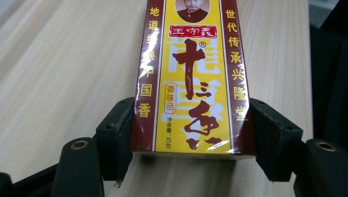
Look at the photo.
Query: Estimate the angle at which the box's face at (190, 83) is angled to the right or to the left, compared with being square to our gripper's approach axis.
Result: 0 degrees
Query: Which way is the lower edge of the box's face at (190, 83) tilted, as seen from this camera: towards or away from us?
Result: towards
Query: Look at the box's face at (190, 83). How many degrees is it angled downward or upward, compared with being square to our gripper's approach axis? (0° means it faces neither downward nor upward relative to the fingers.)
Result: 40 degrees up
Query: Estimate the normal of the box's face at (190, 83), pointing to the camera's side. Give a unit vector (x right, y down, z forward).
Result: [0.00, -0.37, -0.93]
